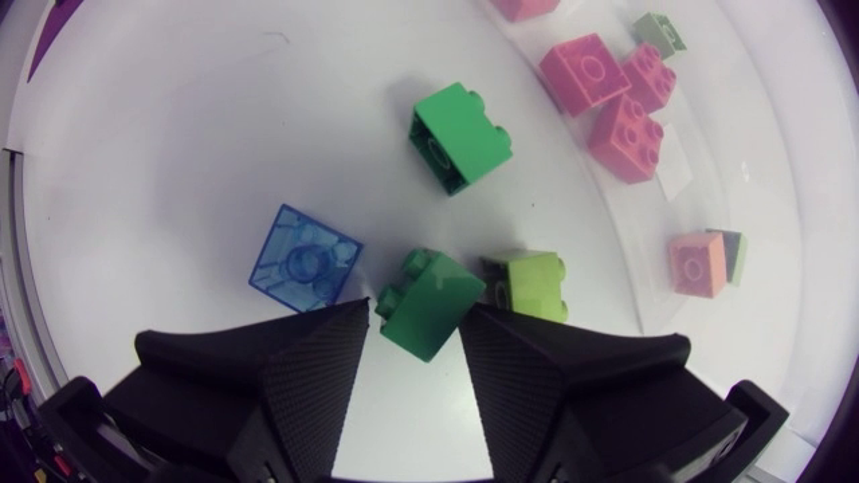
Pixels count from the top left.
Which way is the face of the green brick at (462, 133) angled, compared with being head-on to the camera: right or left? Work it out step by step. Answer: Normal (right, down, forward): (0.13, 0.02, -0.99)
Result: right
